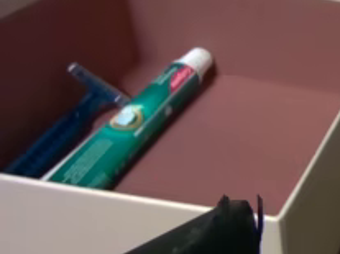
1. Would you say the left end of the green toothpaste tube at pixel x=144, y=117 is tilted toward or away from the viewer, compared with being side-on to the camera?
toward
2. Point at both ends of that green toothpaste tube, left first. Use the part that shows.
x=69, y=191 and x=209, y=53
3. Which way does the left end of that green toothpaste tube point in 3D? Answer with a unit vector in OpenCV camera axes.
(-0.51, 0.65, -0.56)
